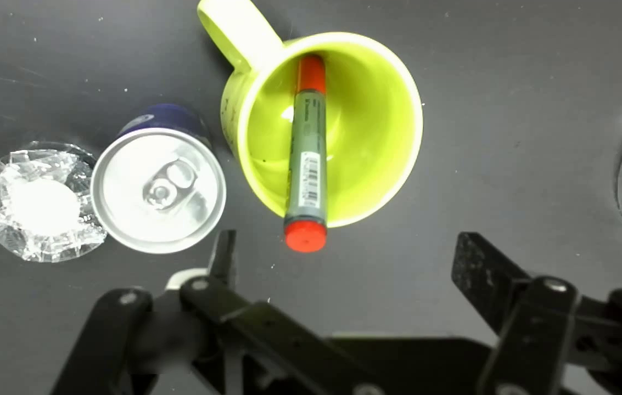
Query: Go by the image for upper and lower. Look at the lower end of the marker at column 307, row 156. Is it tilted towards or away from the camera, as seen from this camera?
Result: towards
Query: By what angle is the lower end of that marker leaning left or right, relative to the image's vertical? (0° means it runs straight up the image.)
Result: 2° left
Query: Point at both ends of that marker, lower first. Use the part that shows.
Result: column 304, row 252 and column 309, row 55
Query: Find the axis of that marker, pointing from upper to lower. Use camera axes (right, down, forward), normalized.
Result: x=-0.01, y=0.79, z=-0.62
